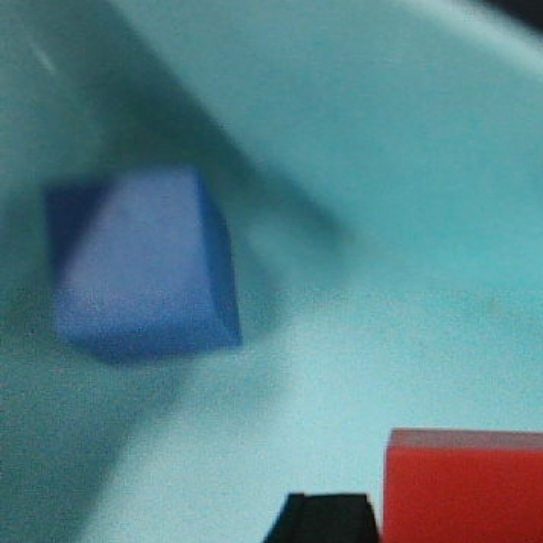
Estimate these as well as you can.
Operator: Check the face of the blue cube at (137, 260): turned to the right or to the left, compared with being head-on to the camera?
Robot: Left
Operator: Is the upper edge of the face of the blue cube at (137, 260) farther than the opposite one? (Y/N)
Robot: Y
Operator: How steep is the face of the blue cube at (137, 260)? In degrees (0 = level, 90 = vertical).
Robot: 2 deg
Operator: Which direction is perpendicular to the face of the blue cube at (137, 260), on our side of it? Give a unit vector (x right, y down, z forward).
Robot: [-0.14, -0.28, -0.95]
